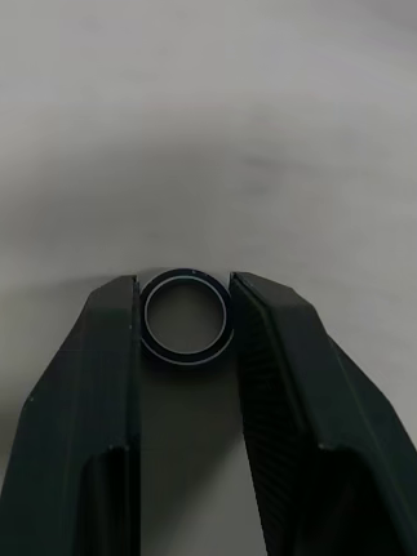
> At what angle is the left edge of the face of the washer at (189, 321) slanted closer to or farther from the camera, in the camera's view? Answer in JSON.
{"direction": "closer", "degrees": 2}
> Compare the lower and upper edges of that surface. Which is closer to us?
lower
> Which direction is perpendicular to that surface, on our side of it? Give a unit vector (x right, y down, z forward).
(0.06, -0.50, -0.86)
